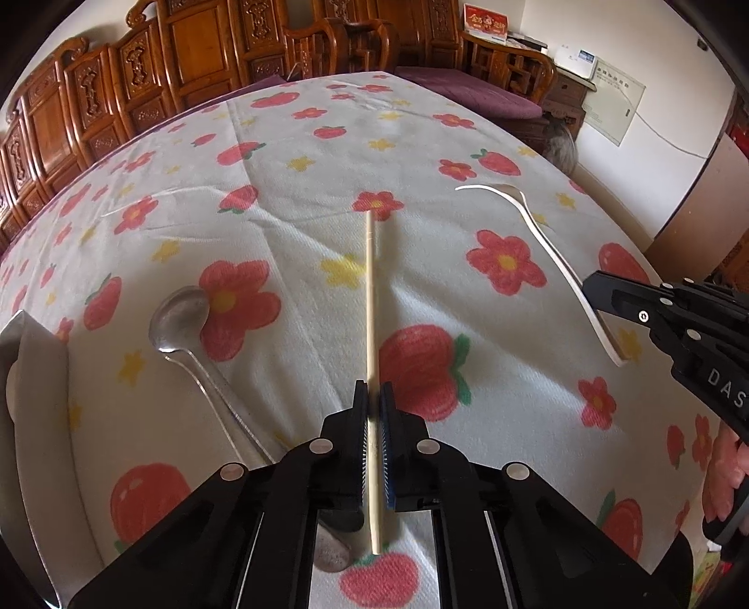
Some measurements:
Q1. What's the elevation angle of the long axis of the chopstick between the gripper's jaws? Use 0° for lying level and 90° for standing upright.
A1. 1 degree

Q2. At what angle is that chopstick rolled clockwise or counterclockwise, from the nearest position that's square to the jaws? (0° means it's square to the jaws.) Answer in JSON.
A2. {"direction": "counterclockwise", "degrees": 2}

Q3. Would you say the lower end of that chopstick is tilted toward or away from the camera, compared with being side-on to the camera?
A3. toward

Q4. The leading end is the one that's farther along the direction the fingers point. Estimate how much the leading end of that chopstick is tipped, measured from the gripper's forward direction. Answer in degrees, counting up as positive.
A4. 46

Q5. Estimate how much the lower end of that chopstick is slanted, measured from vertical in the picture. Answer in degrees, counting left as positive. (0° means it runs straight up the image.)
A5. -1

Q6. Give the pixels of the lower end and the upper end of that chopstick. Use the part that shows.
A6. (376, 554) and (368, 210)

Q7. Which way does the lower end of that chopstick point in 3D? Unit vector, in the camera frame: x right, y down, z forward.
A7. (0.02, 0.86, -0.51)

